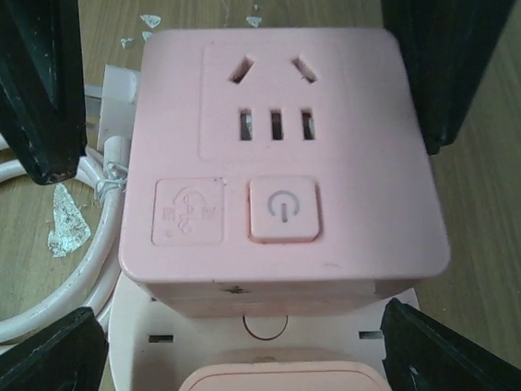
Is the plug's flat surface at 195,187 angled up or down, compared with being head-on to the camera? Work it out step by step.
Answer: Normal (right, down, forward): [0.04, -0.41, -0.91]
Result: up
